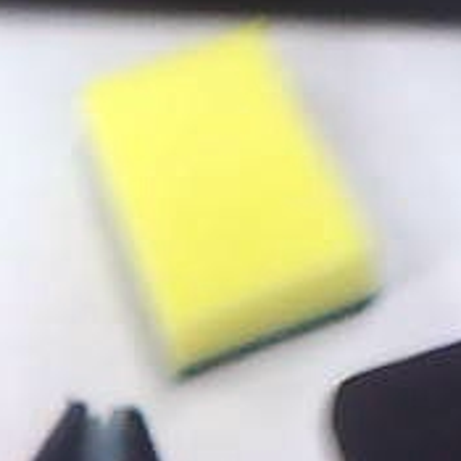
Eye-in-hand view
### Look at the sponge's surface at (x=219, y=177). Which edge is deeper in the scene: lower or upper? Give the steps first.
Normal (right, down, forward): [-0.09, -0.51, -0.86]
Result: upper

